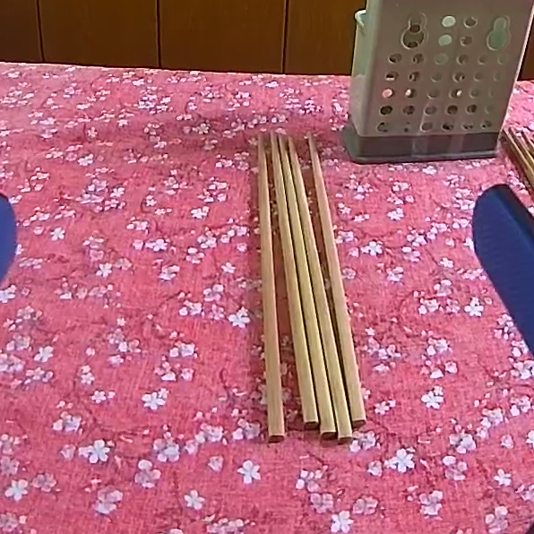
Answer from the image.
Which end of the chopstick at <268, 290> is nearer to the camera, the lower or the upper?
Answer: lower
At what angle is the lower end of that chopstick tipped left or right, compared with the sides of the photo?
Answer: 3 degrees right
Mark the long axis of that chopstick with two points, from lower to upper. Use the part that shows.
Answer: <276, 441> and <260, 136>
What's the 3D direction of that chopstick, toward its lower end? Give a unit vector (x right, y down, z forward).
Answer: (0.04, 0.70, -0.71)
